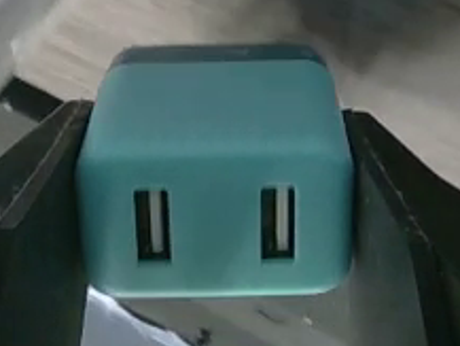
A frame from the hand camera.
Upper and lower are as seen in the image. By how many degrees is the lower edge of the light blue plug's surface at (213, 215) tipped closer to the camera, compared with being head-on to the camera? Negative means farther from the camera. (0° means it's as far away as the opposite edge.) -31
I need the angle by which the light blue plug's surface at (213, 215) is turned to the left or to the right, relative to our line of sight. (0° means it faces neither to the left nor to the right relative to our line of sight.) left by 3 degrees
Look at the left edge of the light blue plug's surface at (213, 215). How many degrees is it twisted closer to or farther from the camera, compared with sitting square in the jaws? farther by 1 degree
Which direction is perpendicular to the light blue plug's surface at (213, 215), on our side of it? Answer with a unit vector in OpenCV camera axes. [-0.02, 0.48, -0.88]
